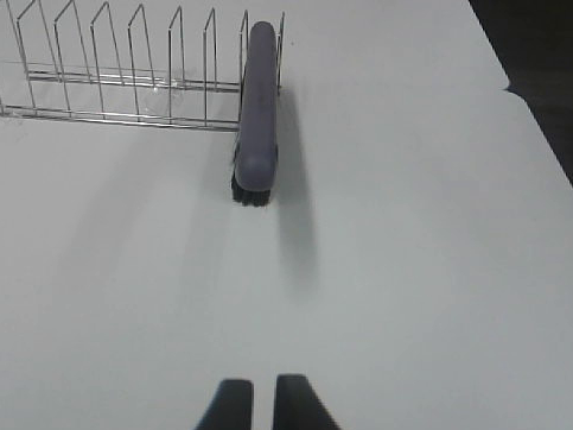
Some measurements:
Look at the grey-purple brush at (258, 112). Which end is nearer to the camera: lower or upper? Lower.
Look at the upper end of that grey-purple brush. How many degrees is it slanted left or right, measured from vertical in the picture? Right by 2°.
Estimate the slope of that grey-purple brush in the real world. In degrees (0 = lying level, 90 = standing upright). 6°.
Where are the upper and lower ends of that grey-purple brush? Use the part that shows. (262, 22) and (255, 195)
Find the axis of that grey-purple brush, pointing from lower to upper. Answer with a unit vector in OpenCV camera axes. (-0.02, -0.57, 0.82)
